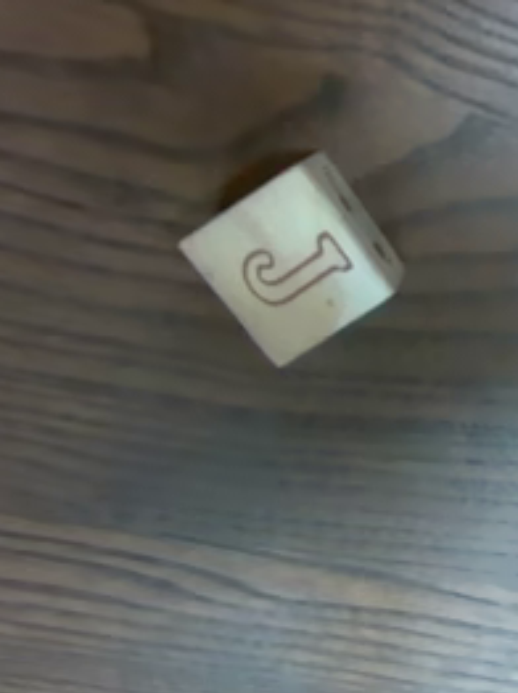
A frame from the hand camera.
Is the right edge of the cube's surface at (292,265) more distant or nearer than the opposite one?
Nearer.

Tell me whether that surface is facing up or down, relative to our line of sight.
Down.

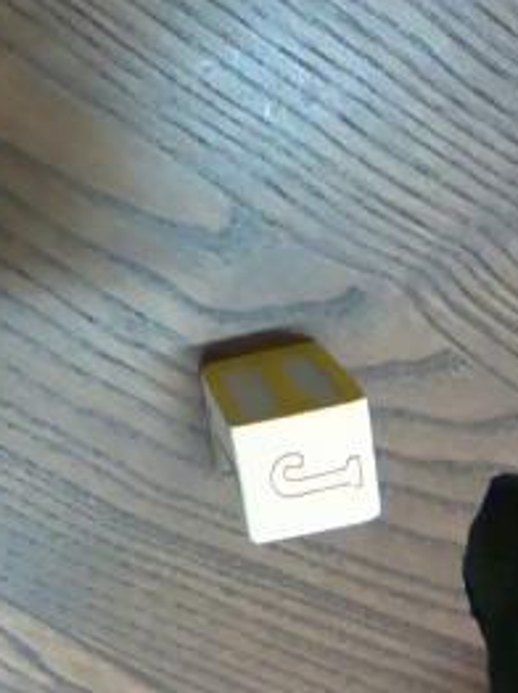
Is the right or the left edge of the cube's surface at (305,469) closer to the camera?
Left.

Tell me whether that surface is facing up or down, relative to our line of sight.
Down.

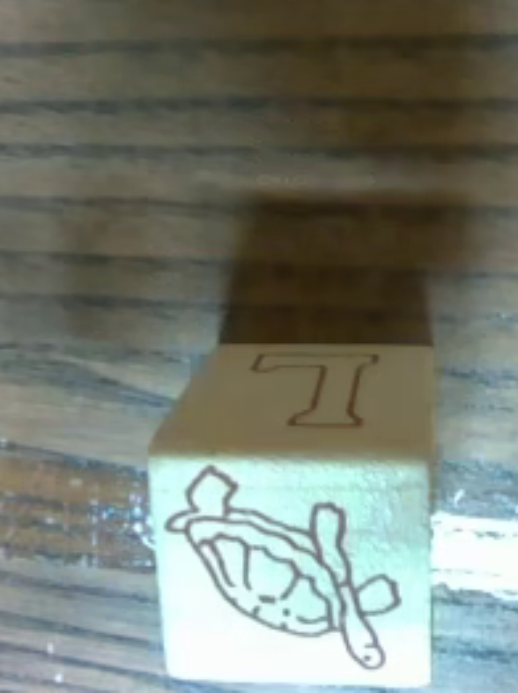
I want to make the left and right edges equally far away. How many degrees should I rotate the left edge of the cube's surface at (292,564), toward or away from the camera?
Turn it toward the camera by 13 degrees.

